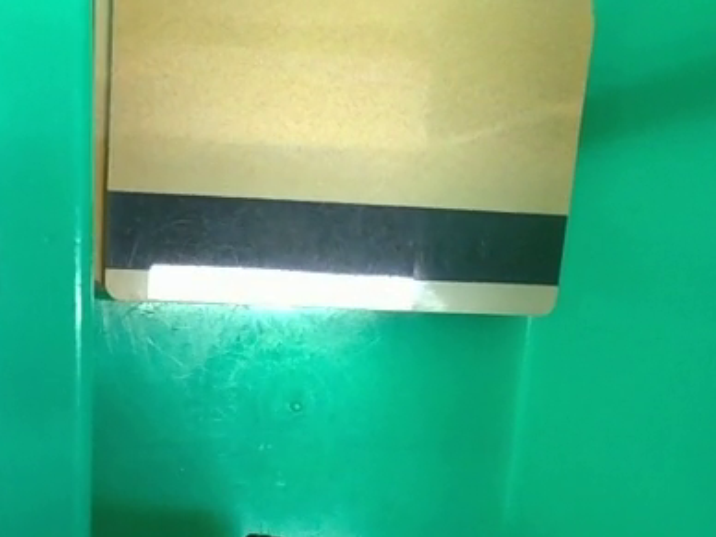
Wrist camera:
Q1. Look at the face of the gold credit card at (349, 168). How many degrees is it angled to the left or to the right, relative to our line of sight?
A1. Right by 26 deg.

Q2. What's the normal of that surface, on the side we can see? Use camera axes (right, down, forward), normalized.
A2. [0.45, -0.02, -0.89]

